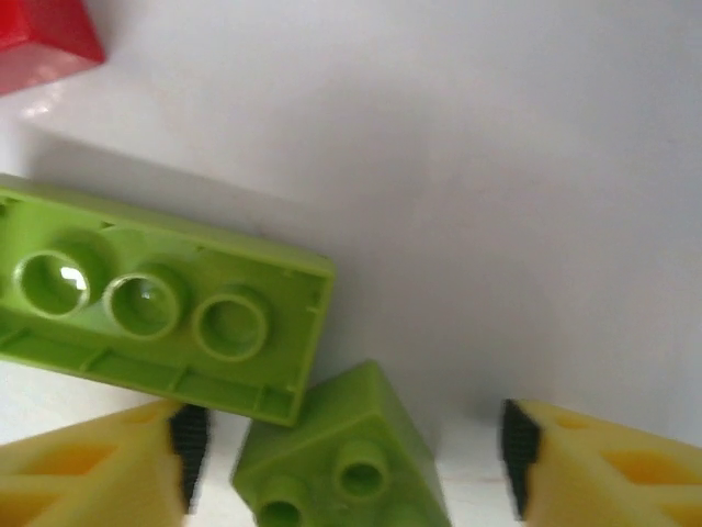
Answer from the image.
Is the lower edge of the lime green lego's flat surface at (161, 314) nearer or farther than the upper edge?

Farther.

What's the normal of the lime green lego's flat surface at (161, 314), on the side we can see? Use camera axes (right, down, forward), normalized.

[0.01, 0.25, -0.97]

